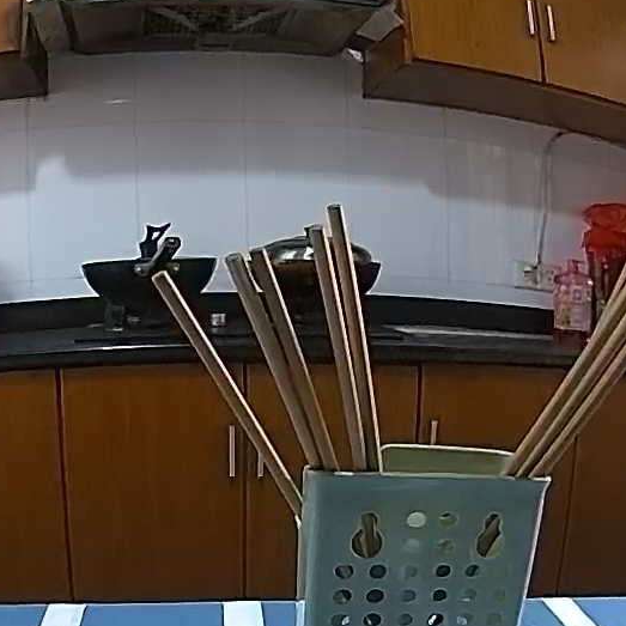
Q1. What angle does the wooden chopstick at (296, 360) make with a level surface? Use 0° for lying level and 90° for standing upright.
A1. 61°

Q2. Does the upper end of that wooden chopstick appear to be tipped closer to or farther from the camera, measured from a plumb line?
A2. Closer

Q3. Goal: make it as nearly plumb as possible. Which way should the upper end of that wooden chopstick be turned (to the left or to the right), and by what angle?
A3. Turn it right by 19°

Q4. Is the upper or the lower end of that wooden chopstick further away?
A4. Lower

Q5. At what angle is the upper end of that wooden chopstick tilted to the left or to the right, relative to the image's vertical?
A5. Left by 19°

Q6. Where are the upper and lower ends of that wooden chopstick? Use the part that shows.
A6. (257, 250) and (332, 470)

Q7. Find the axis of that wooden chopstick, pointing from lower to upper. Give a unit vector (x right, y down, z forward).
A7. (-0.27, -0.88, -0.40)

